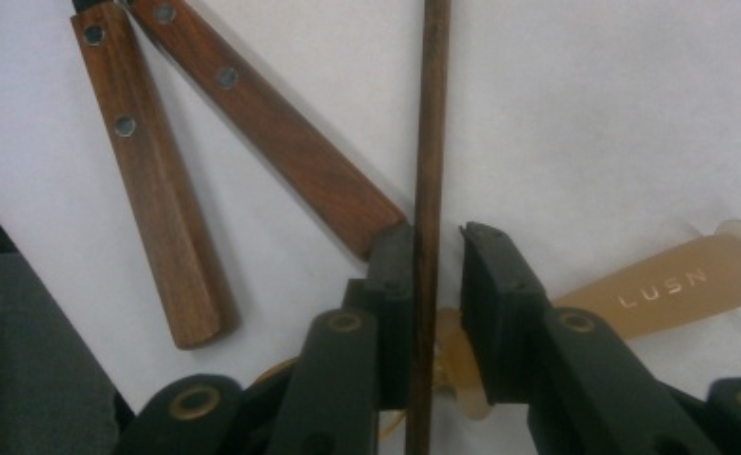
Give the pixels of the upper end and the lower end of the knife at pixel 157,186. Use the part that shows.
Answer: 93,0 and 211,341
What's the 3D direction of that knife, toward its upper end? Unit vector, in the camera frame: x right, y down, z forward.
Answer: (-0.36, -0.92, 0.12)
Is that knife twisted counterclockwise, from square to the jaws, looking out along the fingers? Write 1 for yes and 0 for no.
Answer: 1
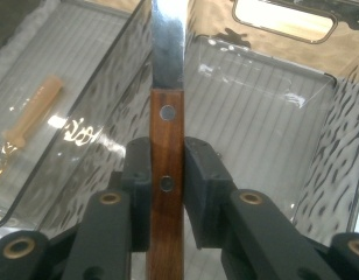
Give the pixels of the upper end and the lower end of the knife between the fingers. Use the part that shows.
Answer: 168,0 and 165,279
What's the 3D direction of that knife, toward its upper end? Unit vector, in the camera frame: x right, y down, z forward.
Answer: (0.01, -1.00, 0.00)
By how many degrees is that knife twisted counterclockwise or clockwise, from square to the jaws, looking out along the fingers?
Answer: 1° CW
